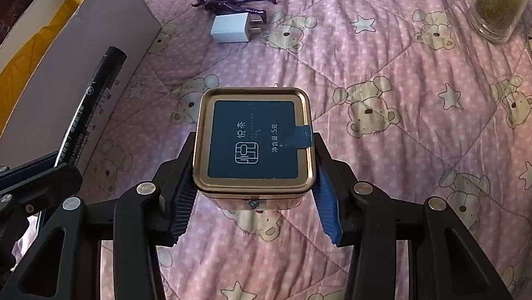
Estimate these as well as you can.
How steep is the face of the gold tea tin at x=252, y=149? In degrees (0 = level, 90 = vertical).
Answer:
12 deg.
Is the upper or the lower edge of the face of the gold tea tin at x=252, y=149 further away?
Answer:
Upper.
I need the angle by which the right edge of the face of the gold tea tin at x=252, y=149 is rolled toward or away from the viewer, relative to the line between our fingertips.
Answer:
2 deg toward.
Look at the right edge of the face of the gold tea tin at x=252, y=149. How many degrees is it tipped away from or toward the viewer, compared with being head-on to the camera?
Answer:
2 deg toward.
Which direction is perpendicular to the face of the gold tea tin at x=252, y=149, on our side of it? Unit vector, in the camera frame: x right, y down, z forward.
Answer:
(0.00, -0.35, -0.94)
